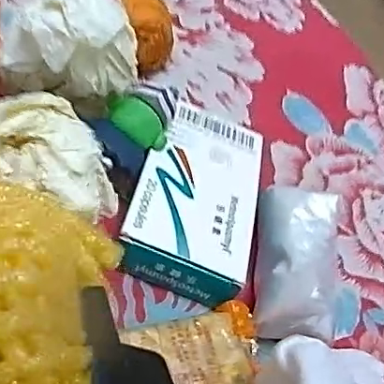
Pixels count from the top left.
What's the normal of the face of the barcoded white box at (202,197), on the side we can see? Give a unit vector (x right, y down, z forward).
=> (0.40, -0.64, -0.66)
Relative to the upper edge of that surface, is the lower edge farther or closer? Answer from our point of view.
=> Closer.
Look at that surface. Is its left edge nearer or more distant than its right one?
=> Nearer.
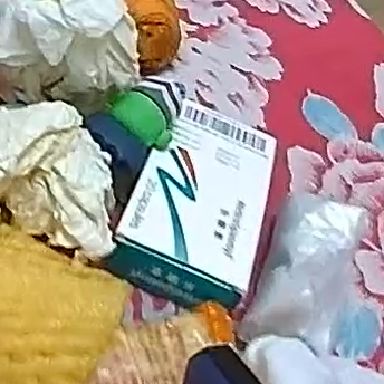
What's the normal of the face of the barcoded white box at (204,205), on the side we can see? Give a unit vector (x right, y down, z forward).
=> (0.36, -0.67, -0.65)
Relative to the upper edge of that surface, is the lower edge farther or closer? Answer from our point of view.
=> Closer.
